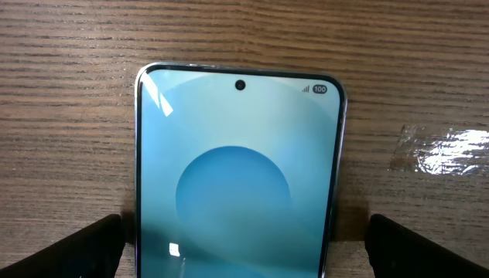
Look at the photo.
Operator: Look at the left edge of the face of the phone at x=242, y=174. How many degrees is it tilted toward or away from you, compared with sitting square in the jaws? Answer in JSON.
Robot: {"direction": "none", "degrees": 0}
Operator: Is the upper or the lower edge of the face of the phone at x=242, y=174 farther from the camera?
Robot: Lower
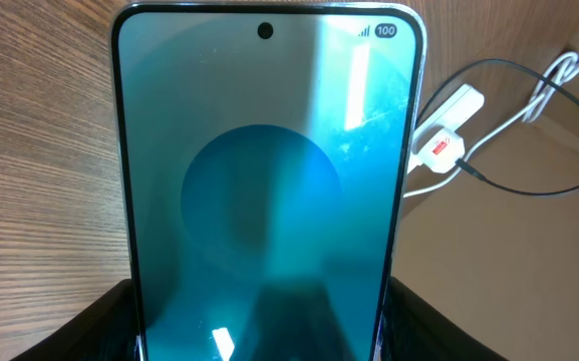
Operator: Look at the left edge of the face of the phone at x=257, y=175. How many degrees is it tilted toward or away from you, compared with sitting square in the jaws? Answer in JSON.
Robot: {"direction": "away", "degrees": 3}
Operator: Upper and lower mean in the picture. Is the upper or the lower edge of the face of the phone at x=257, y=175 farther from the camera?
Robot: Lower
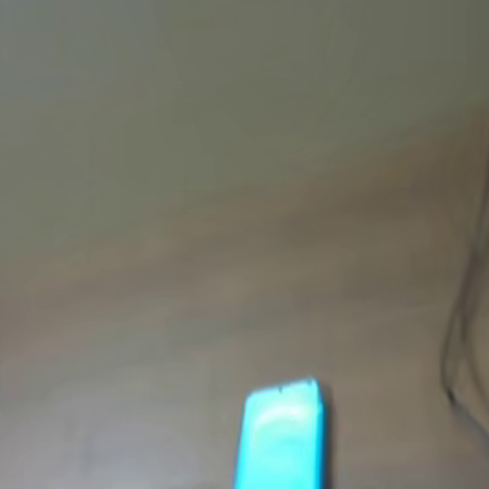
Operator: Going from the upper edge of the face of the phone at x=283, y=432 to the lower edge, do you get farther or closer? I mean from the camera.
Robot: Closer
